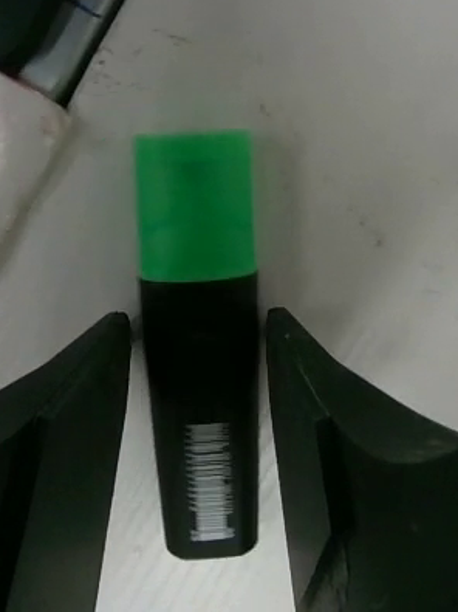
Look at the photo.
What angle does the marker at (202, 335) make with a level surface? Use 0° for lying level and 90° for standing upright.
3 degrees
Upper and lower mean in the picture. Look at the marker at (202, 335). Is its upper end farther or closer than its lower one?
Closer
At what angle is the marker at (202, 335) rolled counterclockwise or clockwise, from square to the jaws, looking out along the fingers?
CCW by 3 degrees
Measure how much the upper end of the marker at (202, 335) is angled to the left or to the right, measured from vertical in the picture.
Left by 4 degrees
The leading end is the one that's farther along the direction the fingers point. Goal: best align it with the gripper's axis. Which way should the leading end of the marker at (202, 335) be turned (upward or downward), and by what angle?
Turn it down by 54 degrees
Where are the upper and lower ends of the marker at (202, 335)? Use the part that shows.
(187, 133) and (218, 557)
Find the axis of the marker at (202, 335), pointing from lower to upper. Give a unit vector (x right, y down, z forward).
(-0.06, -0.94, -0.33)
